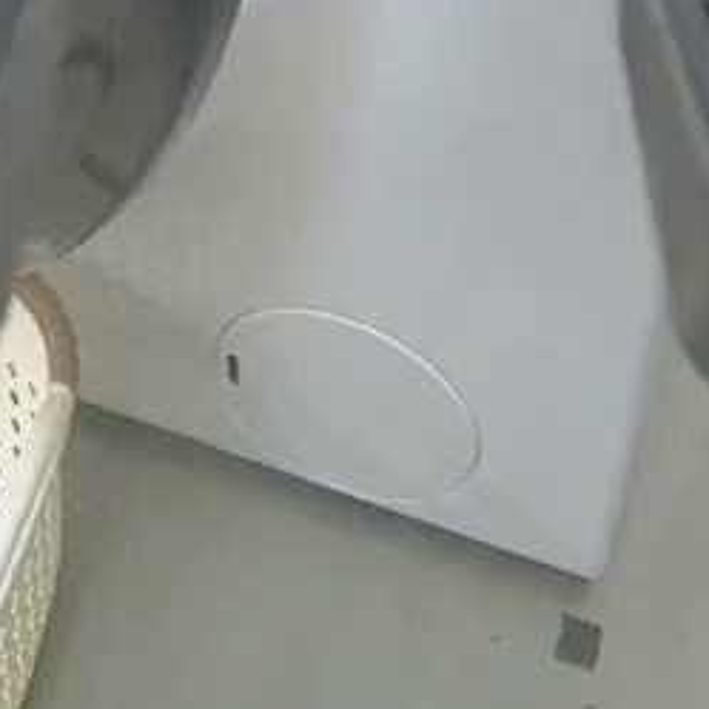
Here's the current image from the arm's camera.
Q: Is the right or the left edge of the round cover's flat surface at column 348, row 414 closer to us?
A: The right edge
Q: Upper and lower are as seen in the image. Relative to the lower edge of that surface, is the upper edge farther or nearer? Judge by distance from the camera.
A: Nearer
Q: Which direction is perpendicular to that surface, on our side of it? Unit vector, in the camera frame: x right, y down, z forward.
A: x=-0.34, y=0.74, z=-0.58
